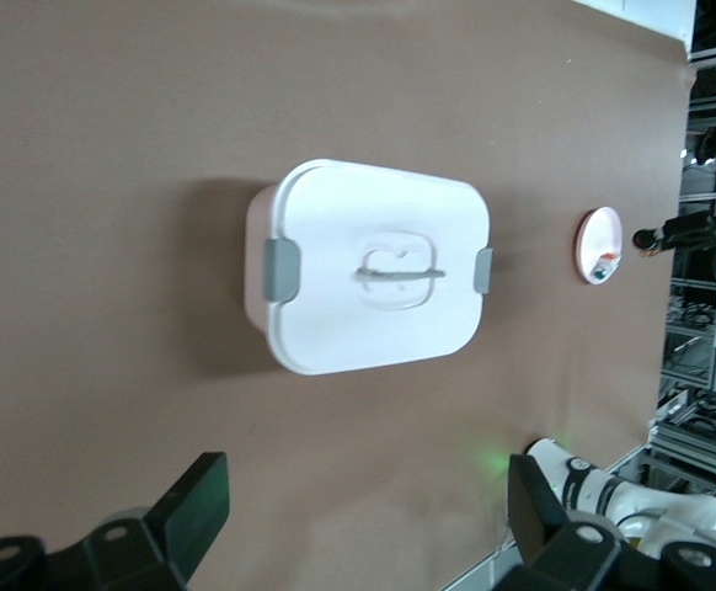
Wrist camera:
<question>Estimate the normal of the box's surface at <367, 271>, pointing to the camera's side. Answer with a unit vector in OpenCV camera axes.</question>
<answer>(0.55, 0.15, -0.82)</answer>
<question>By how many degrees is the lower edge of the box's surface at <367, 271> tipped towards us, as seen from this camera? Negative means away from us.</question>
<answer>-8</answer>
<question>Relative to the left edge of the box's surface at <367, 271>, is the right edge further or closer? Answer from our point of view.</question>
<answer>further</answer>
